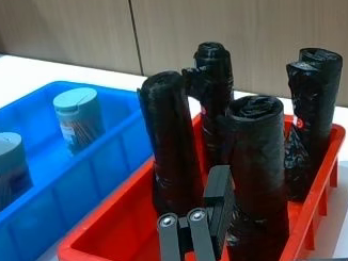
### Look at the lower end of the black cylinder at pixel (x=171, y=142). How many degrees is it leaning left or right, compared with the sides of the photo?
Right by 7°

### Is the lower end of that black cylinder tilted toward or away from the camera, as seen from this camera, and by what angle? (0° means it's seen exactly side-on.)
Away from the camera by 30°

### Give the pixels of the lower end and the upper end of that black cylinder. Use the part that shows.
(x=181, y=215) and (x=162, y=72)

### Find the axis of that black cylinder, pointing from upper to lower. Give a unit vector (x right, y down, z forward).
(0.13, 0.88, 0.46)

